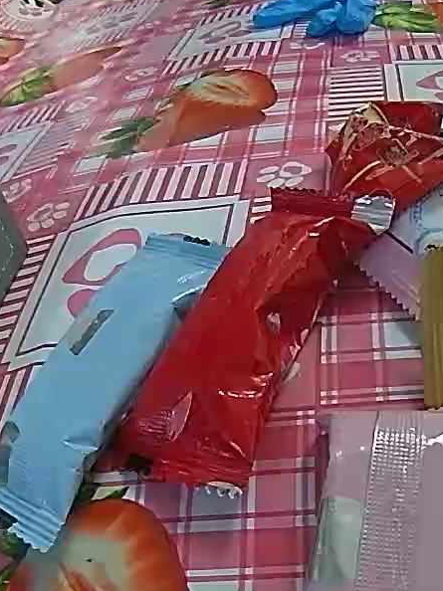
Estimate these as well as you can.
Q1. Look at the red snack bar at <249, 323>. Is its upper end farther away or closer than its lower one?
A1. farther away

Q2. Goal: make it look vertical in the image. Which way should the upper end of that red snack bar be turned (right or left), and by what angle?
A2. turn it left by 30°

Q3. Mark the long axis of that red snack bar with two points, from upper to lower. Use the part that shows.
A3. <345, 171> and <163, 482>

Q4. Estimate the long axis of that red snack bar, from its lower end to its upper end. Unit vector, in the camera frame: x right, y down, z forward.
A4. [0.47, -0.75, 0.47]

